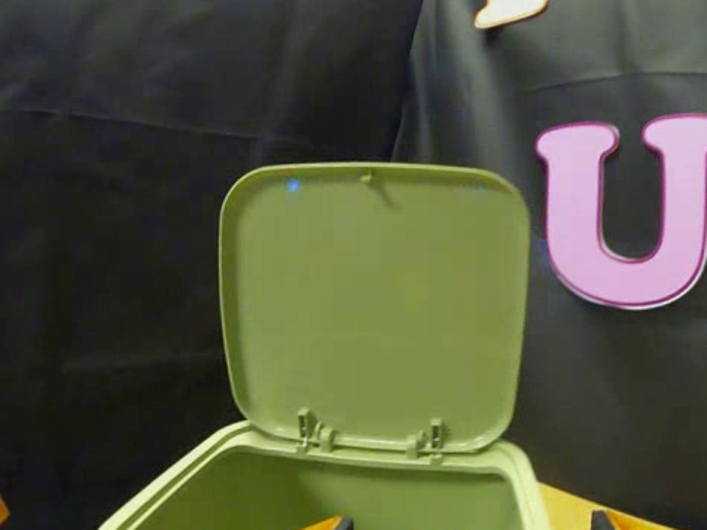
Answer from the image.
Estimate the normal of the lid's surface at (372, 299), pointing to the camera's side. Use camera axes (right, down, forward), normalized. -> x=-0.27, y=0.09, z=-0.96
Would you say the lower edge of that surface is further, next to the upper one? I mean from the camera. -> yes
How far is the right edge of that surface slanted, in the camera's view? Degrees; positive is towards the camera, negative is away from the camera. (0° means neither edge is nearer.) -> 14
